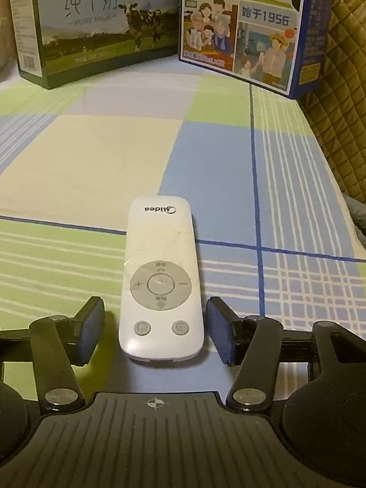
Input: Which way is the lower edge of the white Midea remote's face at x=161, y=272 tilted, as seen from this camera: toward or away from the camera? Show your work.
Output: Normal (right, down, forward): (0.07, -0.67, -0.74)
Result: toward
